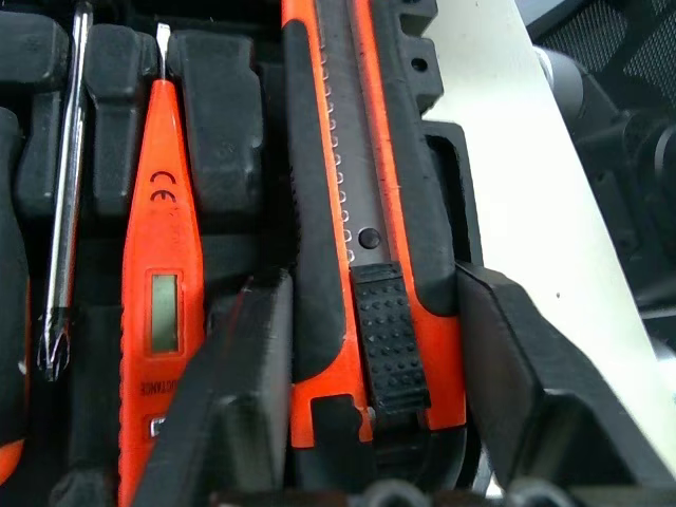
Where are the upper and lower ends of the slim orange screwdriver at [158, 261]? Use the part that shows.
[172, 26] and [148, 503]

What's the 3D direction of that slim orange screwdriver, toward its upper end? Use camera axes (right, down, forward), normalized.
[-0.07, -0.96, 0.28]

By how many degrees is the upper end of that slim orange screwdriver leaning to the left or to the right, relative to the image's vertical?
To the right by 3°.

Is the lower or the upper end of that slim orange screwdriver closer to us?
The lower end.

